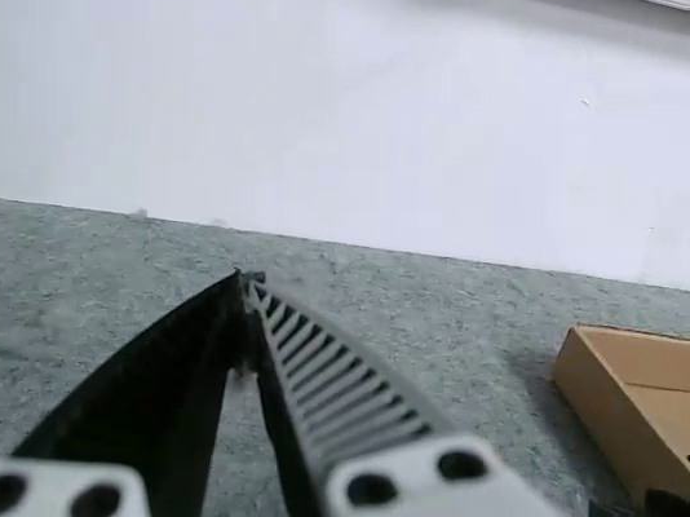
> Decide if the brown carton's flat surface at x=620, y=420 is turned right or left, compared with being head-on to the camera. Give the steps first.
Normal (right, down, forward): (-0.97, -0.11, -0.21)
Result: left
